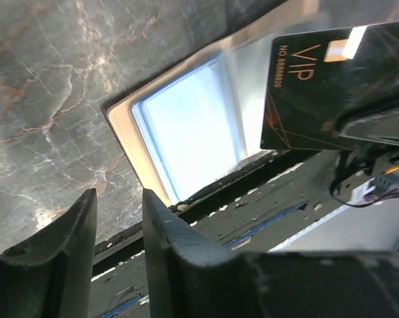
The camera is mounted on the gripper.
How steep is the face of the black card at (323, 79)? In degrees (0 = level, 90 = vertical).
37 deg
